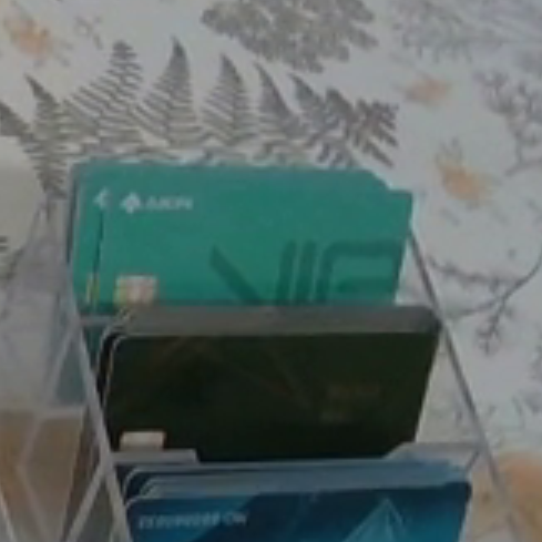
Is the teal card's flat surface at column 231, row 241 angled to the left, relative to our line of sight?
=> No.
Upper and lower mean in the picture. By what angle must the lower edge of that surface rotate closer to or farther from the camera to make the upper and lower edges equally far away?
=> Turn it closer to the camera by 10°.
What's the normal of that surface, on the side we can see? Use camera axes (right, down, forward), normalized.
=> (0.61, 0.15, -0.78)
